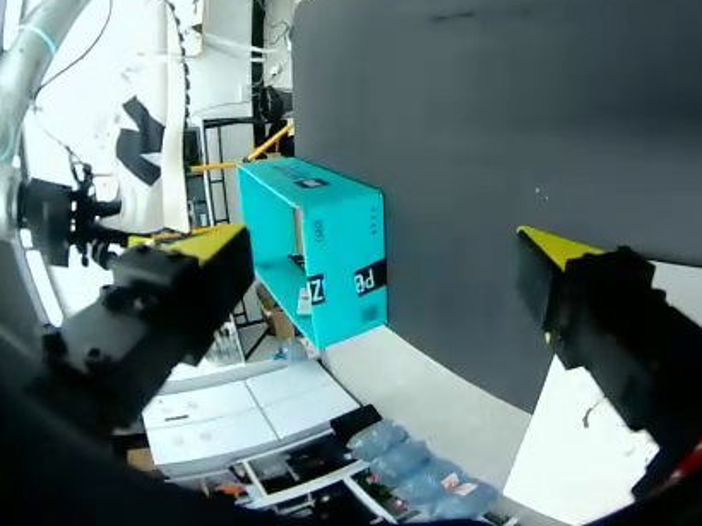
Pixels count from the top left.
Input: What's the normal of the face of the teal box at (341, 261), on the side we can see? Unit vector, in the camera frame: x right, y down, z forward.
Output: (0.54, 0.36, -0.76)
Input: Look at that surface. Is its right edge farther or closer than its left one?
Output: farther
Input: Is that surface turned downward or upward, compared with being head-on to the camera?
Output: downward
